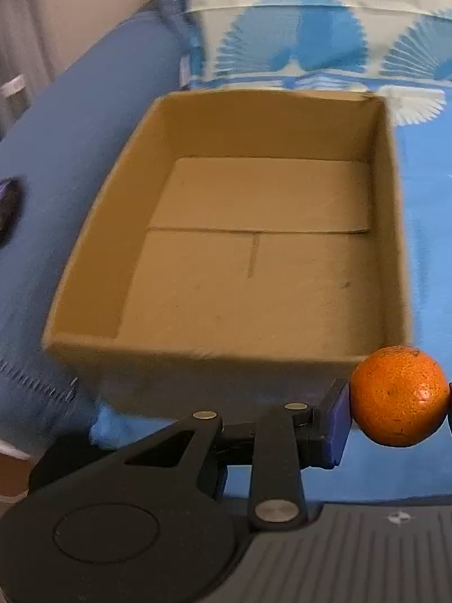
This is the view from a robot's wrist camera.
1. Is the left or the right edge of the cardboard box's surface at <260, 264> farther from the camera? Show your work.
Normal (right, down, forward): (-0.19, -0.53, -0.83)
Result: left
